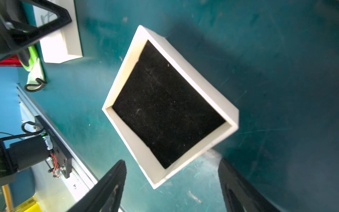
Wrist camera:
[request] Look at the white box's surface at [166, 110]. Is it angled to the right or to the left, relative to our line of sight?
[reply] left
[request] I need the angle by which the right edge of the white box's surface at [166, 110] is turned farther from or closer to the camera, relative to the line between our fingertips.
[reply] 24° closer
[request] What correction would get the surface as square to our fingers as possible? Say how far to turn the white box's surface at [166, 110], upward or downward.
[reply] turn it 15° down
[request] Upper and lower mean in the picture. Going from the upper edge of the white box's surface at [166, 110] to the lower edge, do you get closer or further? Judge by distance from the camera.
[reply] further
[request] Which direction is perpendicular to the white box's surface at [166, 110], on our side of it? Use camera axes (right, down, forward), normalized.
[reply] [-0.41, 0.21, -0.89]
